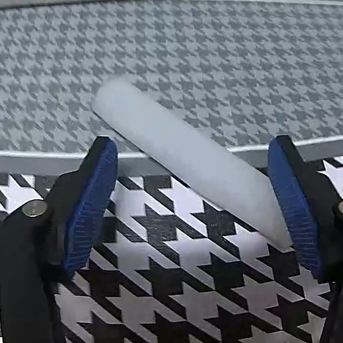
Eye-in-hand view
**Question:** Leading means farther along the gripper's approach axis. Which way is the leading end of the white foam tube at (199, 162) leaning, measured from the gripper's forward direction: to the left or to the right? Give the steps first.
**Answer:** Ends: left (102, 85); right (300, 233)
Axis, right to left (right, down, forward): (-0.76, -0.62, 0.19)
Fingers: (0.04, -0.58, 0.82)
Result: left

